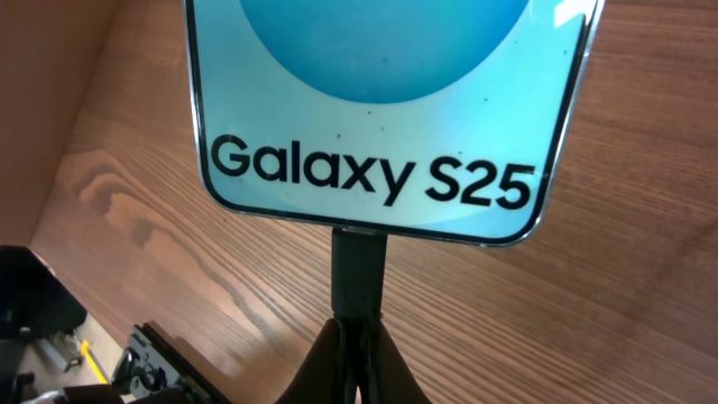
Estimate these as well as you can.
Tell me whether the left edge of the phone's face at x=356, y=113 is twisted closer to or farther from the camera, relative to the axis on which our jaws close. Farther
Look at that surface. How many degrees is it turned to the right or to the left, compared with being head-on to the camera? 12 degrees left
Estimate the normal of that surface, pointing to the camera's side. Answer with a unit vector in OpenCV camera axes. [-0.20, 0.33, -0.92]
